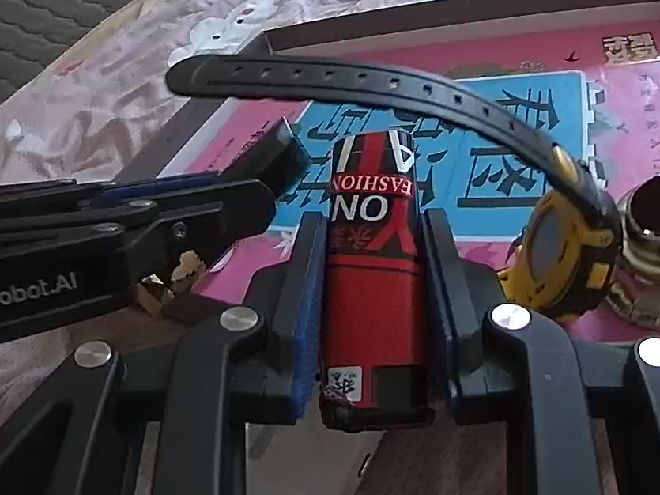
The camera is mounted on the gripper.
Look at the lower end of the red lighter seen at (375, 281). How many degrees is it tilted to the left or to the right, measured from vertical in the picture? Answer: right by 1 deg
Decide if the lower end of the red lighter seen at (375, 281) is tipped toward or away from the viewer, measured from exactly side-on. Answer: toward
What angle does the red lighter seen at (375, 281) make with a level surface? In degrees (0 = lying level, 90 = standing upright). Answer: 11 deg
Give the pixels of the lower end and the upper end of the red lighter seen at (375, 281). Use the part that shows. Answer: (377, 431) and (373, 130)
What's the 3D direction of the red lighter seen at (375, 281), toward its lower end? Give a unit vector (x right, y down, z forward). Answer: x=-0.04, y=0.89, z=-0.45
